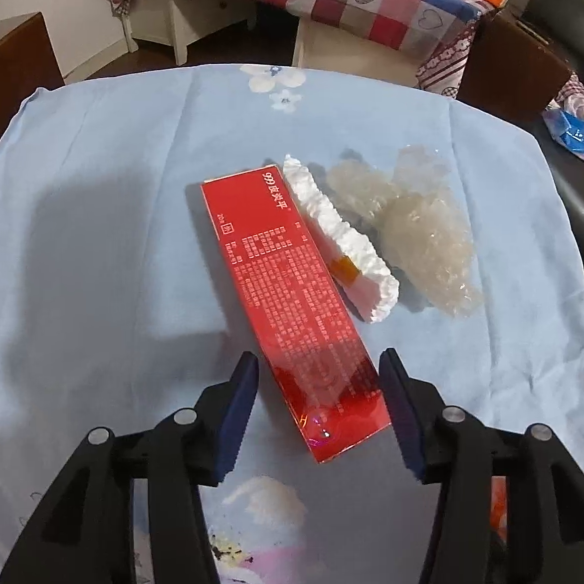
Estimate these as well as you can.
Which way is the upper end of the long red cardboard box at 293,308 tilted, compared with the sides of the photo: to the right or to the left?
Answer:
Left.
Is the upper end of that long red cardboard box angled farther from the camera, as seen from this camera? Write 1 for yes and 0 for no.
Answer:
1
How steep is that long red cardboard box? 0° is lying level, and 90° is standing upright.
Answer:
1 degree.
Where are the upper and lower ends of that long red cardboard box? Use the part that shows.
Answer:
233,169 and 359,445
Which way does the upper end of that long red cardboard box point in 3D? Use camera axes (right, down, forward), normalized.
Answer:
x=-0.41, y=-0.89, z=0.21
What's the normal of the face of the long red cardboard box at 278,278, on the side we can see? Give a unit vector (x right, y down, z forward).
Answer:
x=0.08, y=-0.28, z=-0.95
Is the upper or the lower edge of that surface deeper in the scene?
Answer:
Upper.
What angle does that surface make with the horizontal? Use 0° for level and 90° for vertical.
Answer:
1 degree.
